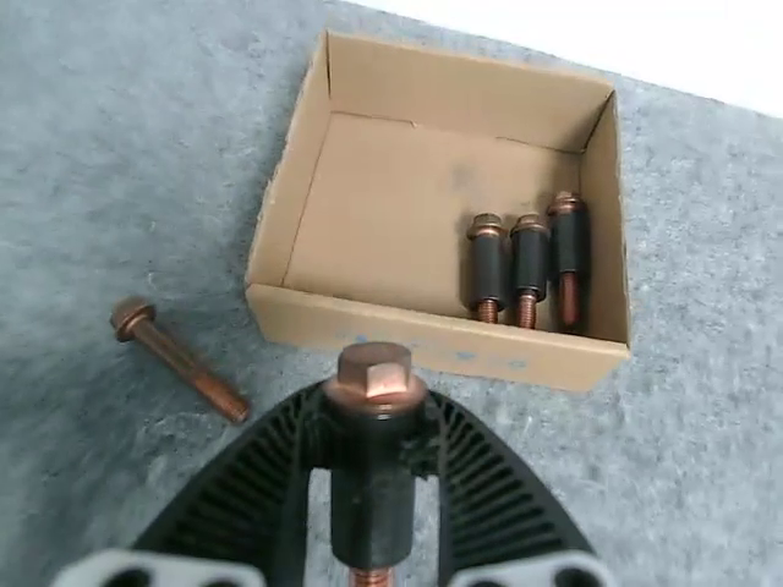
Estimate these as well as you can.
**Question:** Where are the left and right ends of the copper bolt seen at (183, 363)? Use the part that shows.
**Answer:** (115, 305) and (246, 417)

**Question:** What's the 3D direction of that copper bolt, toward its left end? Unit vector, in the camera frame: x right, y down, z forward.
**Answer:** x=-0.78, y=-0.60, z=0.17

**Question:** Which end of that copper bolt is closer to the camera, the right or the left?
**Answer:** Right

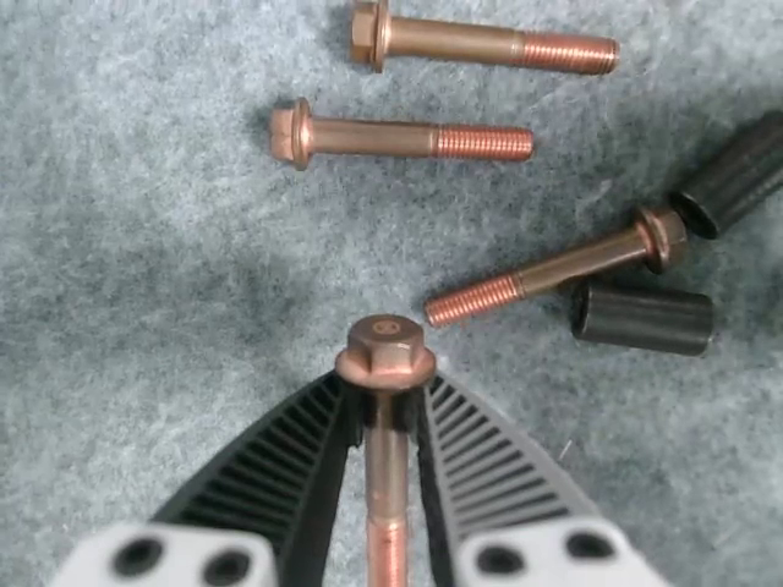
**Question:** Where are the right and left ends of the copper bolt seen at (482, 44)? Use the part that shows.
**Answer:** (618, 59) and (352, 29)

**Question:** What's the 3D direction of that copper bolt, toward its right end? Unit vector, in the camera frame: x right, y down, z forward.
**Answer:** x=0.99, y=0.09, z=0.04

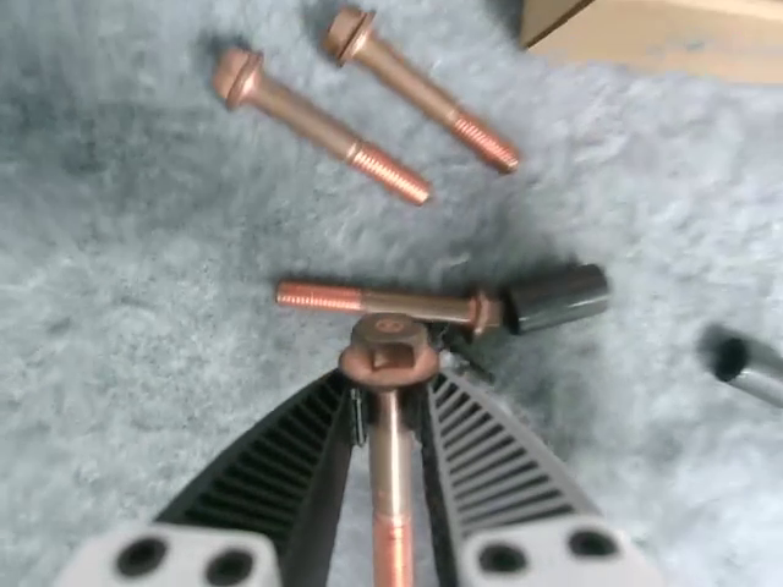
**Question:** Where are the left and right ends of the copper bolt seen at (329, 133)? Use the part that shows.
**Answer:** (218, 64) and (429, 196)

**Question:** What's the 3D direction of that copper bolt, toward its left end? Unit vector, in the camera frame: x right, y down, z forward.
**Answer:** x=-0.84, y=-0.46, z=-0.31

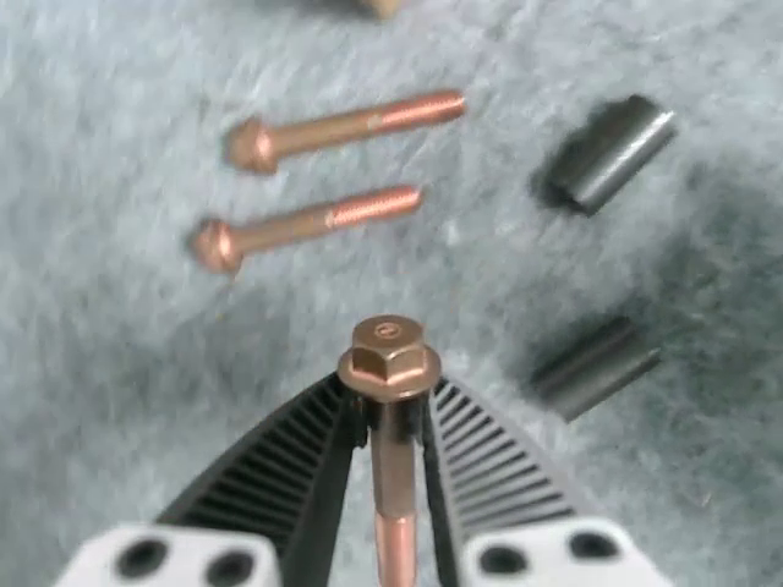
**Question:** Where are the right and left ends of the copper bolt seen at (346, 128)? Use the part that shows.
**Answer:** (463, 102) and (228, 153)

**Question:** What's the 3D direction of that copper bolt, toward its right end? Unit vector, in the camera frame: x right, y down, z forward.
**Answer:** x=0.98, y=-0.20, z=-0.05

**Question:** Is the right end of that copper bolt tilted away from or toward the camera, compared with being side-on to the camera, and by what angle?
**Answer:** Toward by 4 degrees

